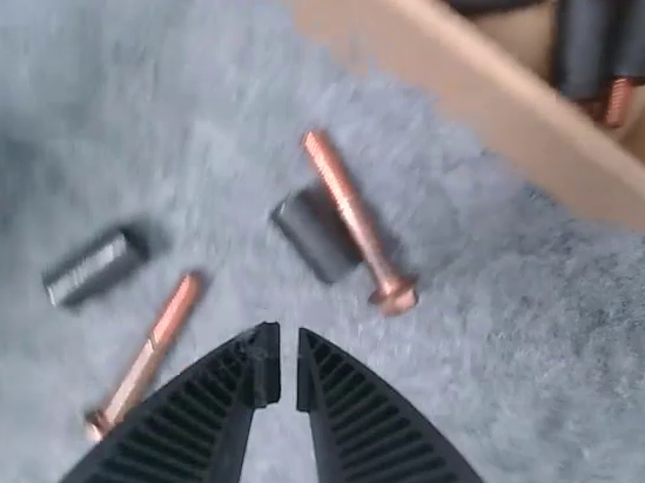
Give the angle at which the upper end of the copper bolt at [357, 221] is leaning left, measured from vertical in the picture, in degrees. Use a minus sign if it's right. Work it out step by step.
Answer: Ends: upper [311, 130]; lower [403, 312]
Result: 27
